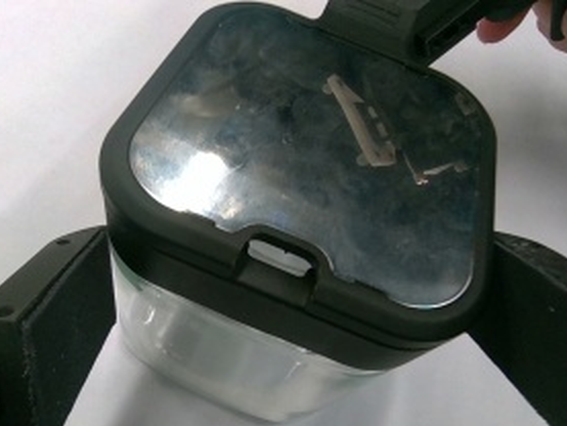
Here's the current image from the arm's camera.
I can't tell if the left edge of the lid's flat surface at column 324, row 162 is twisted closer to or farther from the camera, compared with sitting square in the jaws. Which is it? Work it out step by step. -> Normal (right, down, forward): x=0.26, y=-0.57, z=-0.78
Line between the fingertips: x=1.00, y=0.00, z=0.09
Result: Closer to the camera
